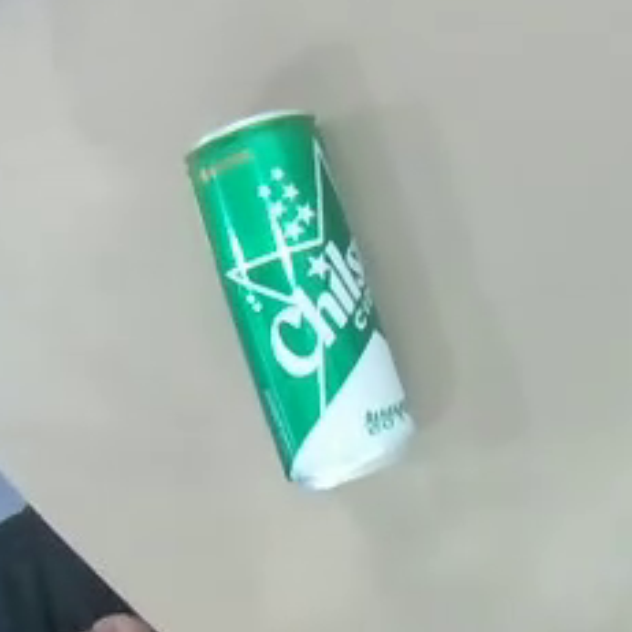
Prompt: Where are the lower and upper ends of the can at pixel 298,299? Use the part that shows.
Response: 357,478 and 245,119

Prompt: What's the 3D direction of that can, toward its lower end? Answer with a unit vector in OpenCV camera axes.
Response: [0.31, 0.95, -0.04]

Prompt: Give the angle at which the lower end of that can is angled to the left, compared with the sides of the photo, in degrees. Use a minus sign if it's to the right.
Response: -17

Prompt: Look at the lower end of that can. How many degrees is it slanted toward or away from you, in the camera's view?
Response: 3 deg toward

